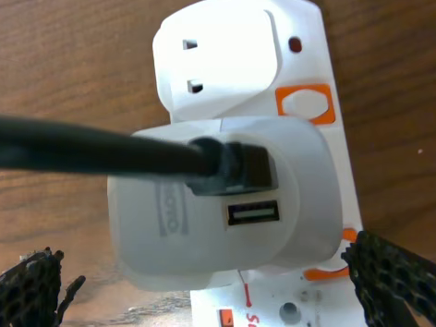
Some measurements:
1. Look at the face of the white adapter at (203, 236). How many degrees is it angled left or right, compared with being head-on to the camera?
12 degrees left.
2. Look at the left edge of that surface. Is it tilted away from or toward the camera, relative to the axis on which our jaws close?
Away from the camera.
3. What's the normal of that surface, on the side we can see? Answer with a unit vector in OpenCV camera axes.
x=-0.15, y=-0.06, z=-0.99
